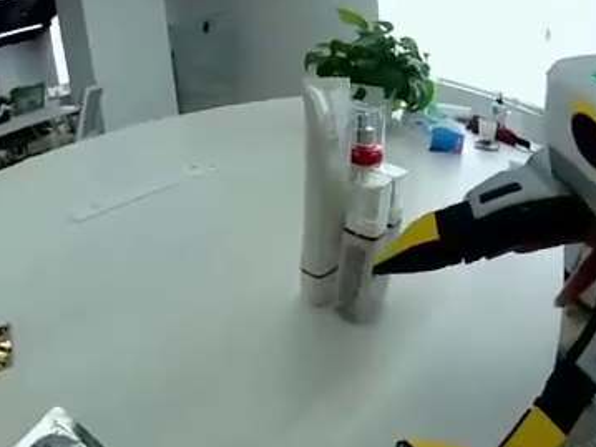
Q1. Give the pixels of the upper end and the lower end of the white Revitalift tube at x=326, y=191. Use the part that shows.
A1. x=329, y=77 and x=313, y=305

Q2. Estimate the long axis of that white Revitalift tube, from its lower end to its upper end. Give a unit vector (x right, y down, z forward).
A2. [0.06, -0.90, -0.43]

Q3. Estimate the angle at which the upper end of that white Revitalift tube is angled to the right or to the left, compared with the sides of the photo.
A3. right by 4°

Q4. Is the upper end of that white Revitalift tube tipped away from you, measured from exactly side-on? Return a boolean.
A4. false

